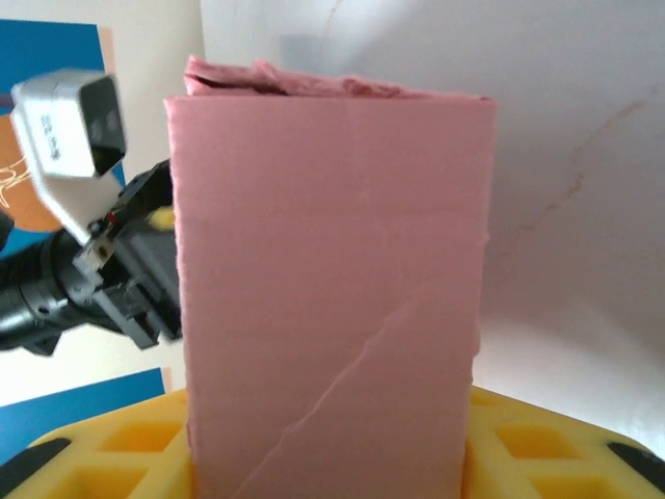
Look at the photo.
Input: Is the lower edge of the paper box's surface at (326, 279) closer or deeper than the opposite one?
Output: deeper
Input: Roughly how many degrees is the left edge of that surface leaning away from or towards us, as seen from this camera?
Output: towards by 1 deg
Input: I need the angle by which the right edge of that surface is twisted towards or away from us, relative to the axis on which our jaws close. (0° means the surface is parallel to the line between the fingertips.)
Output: away by 2 deg
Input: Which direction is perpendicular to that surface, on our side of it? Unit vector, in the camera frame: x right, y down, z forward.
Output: (0.03, 0.17, -0.98)
